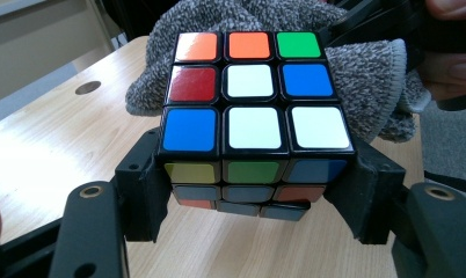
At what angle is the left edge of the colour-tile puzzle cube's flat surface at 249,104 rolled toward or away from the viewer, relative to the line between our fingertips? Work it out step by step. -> Normal (right, down, forward): (0.03, -0.45, -0.90)
Line between the fingertips: (1.00, 0.00, 0.05)
Result: away by 1°
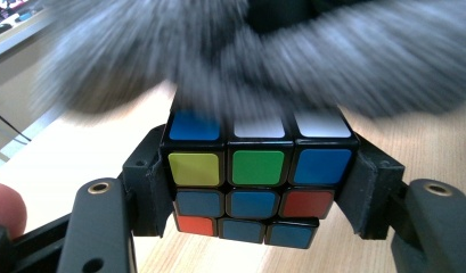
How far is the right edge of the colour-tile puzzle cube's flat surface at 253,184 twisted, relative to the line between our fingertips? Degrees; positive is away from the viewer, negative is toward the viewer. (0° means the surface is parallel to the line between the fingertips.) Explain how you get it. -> Normal (right, down, forward): (0.00, 0.52, -0.86)
Line between the fingertips: (1.00, 0.00, 0.04)
Result: -2
